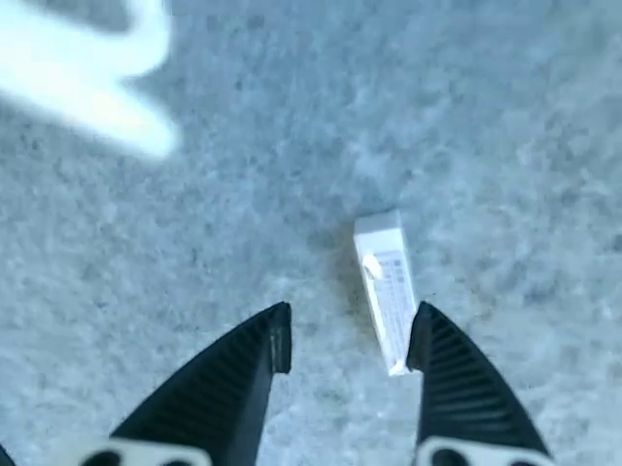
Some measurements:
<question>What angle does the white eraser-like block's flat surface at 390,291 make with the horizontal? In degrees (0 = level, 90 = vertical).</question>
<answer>1 deg</answer>
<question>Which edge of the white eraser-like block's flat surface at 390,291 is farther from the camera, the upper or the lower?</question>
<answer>lower</answer>
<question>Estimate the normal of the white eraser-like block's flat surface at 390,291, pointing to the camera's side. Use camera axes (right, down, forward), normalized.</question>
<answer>(-0.08, 0.44, -0.89)</answer>
